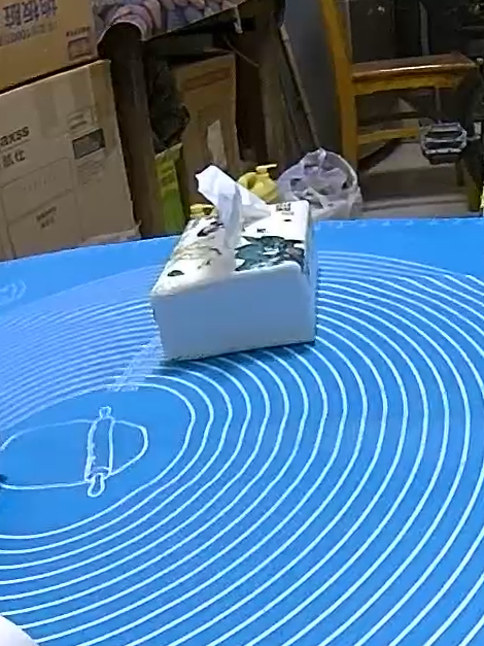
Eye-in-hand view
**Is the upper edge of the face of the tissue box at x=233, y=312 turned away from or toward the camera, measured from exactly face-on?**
Toward the camera

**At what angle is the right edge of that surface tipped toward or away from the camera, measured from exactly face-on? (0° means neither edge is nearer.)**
Toward the camera by 8°

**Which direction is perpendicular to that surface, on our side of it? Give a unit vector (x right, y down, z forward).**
[-0.11, 0.38, -0.92]

